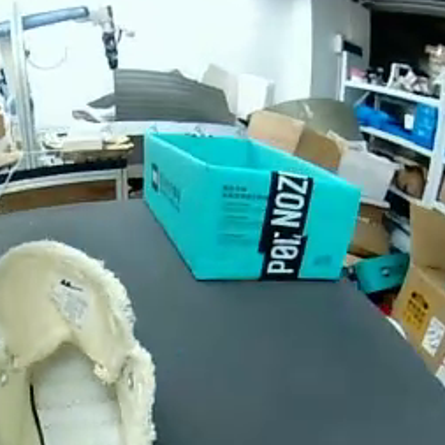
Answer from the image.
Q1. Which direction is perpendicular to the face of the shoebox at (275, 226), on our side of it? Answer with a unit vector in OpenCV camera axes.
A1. [0.35, 0.36, -0.87]

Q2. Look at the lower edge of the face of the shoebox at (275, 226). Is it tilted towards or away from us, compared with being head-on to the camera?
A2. away

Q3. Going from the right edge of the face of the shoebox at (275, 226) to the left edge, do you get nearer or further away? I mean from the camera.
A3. nearer

